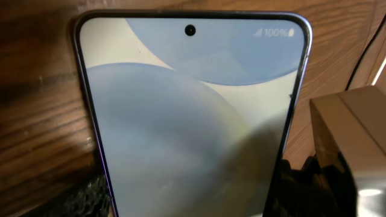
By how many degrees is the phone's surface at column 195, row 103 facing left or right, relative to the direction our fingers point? Right by 1 degree.
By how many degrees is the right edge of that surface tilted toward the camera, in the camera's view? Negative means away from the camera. -1
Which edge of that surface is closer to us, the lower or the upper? Upper.
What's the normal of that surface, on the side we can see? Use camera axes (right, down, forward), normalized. [0.01, 0.41, -0.91]
